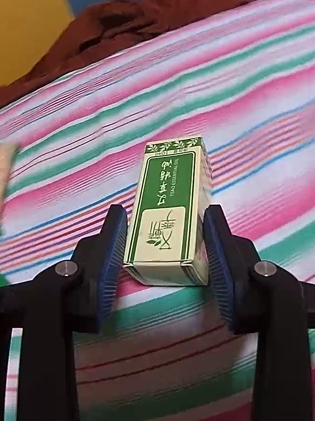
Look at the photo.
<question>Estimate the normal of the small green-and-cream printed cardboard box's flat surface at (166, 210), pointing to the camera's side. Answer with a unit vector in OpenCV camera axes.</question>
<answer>(-0.29, -0.50, -0.82)</answer>
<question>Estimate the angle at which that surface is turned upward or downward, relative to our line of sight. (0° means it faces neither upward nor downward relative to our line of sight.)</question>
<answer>31 degrees upward</answer>
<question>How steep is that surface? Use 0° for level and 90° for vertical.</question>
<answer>4 degrees</answer>
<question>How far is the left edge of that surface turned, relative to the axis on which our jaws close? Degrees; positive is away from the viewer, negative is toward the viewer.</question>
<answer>16</answer>
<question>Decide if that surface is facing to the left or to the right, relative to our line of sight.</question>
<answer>to the left</answer>
